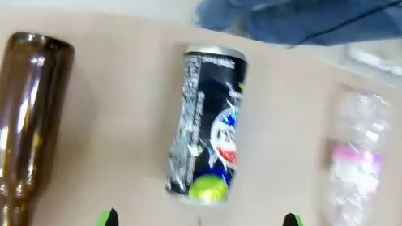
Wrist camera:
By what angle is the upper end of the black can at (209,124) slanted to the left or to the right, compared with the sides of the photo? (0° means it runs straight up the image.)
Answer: 7° to the right
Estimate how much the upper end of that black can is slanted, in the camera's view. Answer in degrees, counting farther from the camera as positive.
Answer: -3
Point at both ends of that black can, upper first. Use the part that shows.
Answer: (218,46) and (199,202)
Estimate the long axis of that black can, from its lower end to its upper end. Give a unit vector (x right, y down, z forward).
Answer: x=0.12, y=-0.99, z=-0.01
